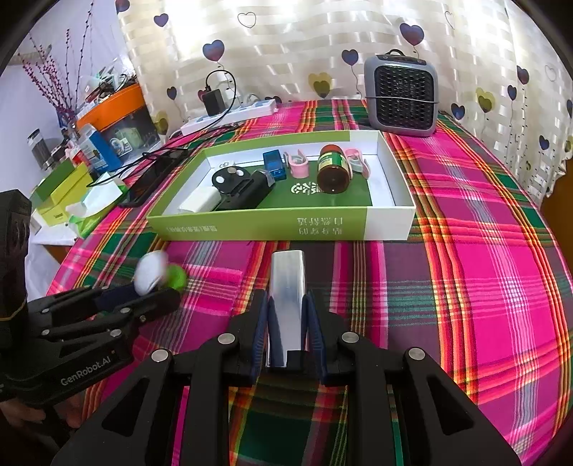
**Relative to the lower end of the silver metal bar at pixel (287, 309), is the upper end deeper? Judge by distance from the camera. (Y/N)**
Y

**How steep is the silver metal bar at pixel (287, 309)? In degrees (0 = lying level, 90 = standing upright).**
0°

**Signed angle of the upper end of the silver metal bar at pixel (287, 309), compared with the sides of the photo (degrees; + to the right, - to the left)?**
1

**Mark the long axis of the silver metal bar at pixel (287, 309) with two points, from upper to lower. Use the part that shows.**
(288, 250) and (286, 368)

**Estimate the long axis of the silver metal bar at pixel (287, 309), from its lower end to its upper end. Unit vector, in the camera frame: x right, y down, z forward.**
(0.02, -0.72, 0.69)

